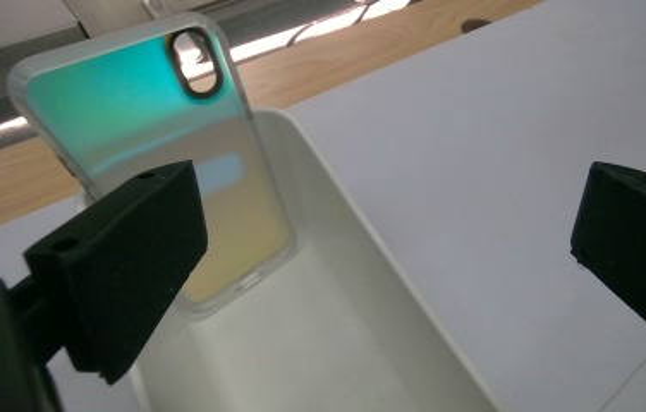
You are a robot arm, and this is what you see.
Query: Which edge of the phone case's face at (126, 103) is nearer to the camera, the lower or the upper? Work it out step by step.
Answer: Normal (right, down, forward): (0.62, 0.58, -0.53)
Result: upper
